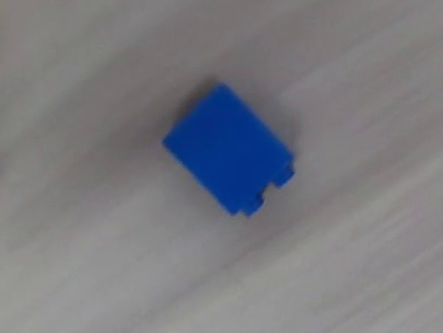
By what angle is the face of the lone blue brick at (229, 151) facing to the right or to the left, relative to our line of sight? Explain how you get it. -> Normal (right, down, forward): (-0.08, 0.07, -0.99)
Result: 4° to the left.
